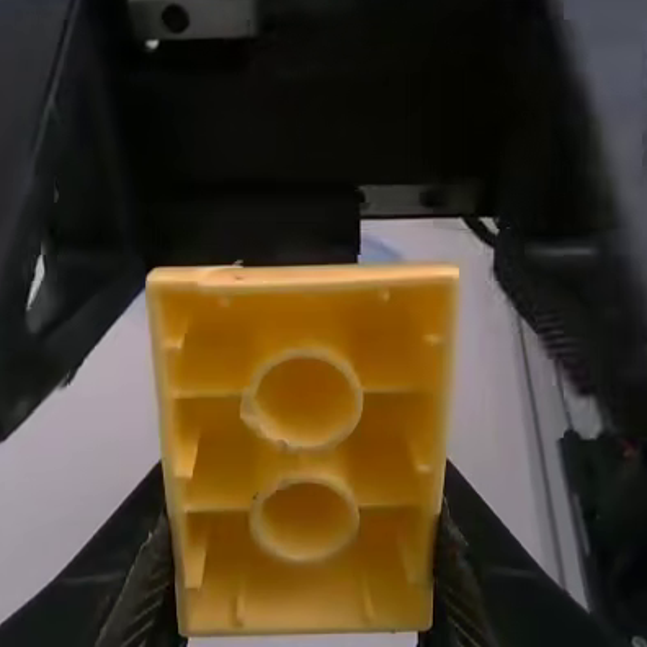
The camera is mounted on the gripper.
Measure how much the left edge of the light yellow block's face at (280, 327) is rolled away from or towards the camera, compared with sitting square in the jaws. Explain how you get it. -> Normal (right, down, forward): (0.08, 0.31, -0.95)
Line between the fingertips: (1.00, -0.01, 0.05)
Result: 2° towards
